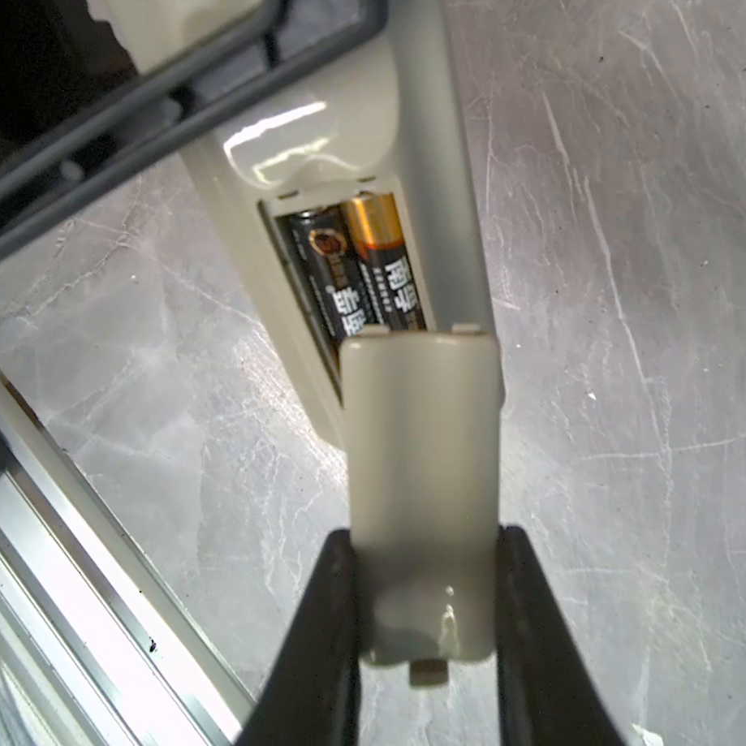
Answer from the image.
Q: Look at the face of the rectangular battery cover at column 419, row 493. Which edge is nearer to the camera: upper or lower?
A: upper
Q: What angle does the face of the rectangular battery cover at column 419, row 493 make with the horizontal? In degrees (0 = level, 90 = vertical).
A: 16 degrees
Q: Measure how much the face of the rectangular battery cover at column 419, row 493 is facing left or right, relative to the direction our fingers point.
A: 1 degree right
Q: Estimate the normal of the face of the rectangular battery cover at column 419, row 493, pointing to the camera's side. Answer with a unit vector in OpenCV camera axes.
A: x=-0.08, y=0.32, z=-0.95
